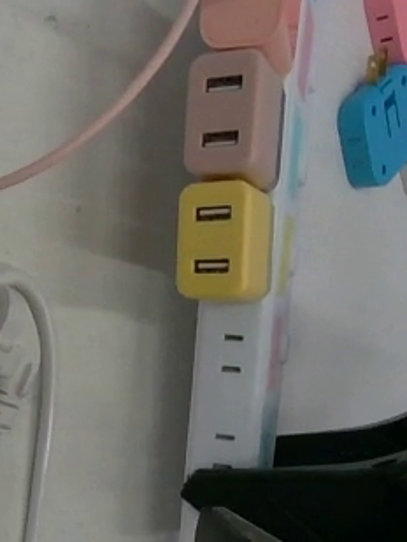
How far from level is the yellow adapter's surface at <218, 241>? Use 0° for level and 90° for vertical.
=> 67 degrees.
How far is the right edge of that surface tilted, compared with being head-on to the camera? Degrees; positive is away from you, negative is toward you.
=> -13
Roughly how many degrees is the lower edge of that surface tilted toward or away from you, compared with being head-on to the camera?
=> Away from me by 1 degree.
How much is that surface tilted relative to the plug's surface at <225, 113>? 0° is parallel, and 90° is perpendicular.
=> 6 degrees.
